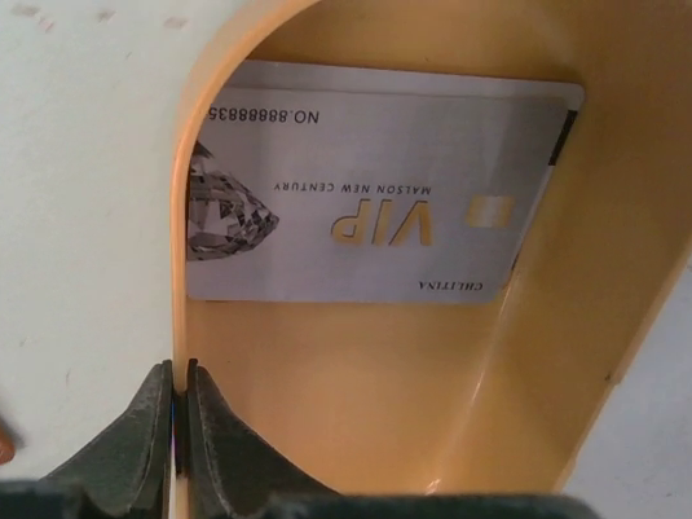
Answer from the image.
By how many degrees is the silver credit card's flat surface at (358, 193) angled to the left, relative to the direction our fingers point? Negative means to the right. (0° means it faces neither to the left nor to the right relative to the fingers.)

-5

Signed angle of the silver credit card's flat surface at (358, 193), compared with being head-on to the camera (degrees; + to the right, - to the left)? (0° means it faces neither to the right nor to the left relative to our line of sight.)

22

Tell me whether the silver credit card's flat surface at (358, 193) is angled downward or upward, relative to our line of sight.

Down.

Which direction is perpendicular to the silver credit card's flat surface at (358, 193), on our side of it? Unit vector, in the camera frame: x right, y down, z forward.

[0.33, 0.46, -0.83]

